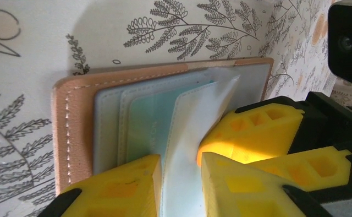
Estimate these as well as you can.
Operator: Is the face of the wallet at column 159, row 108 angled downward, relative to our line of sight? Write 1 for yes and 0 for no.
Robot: 1
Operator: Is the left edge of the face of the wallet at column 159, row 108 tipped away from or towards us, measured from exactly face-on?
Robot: Towards.
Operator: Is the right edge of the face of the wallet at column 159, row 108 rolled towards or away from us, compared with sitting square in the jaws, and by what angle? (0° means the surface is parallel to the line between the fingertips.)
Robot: 47 deg away.
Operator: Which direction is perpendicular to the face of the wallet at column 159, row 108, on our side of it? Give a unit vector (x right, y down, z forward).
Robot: [0.72, 0.32, -0.62]
